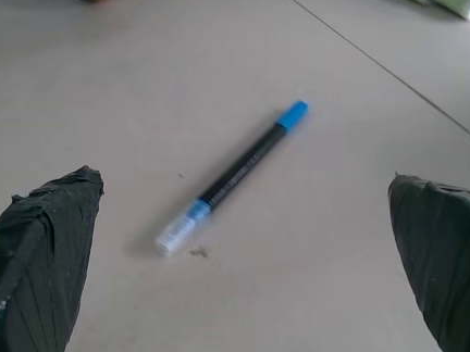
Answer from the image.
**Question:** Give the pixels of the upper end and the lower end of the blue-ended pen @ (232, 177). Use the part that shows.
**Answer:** (305, 103) and (160, 250)

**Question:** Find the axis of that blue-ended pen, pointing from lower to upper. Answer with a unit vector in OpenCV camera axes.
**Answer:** [0.57, -0.58, 0.58]

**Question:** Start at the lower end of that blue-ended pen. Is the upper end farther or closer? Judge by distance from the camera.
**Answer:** farther

